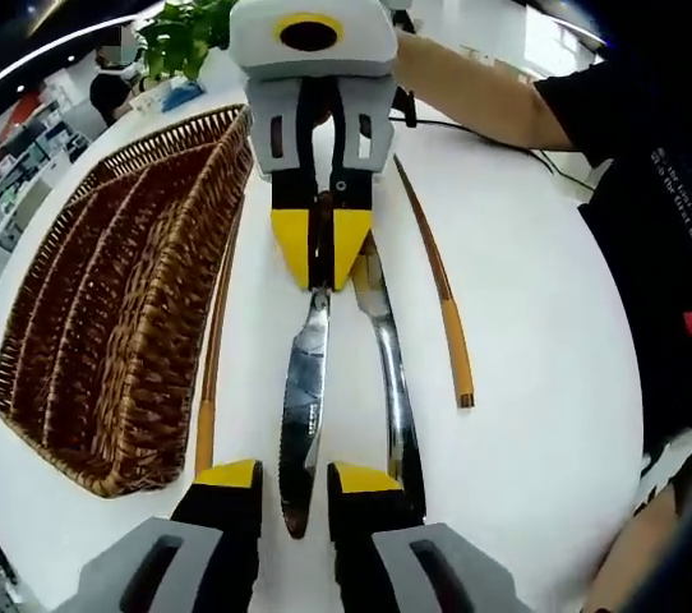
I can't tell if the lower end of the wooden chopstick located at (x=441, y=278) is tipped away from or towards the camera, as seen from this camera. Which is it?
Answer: Towards.
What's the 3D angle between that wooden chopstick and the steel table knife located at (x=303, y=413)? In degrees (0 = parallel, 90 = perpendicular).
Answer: 5 degrees.
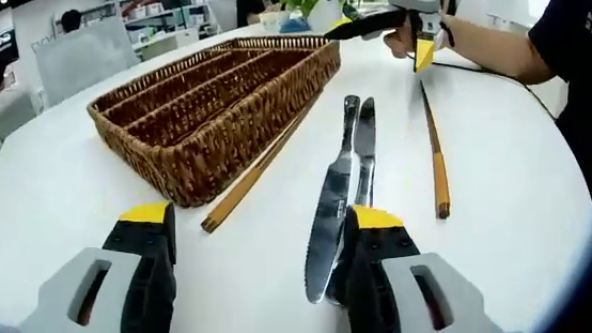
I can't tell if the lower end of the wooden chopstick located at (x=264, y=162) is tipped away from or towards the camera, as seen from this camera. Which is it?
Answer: Towards.
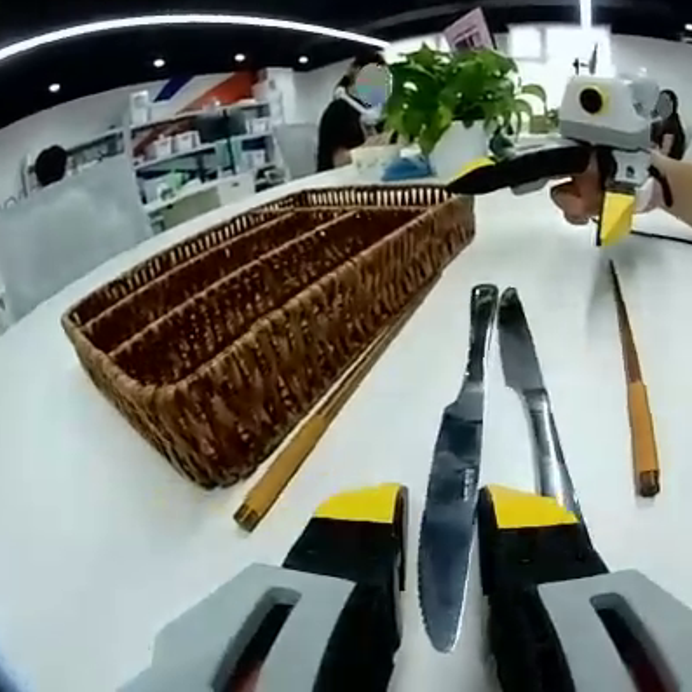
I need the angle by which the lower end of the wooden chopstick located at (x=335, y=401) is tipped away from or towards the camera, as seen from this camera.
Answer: 42 degrees towards.
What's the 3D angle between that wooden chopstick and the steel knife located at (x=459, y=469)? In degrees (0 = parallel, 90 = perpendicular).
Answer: 9 degrees.
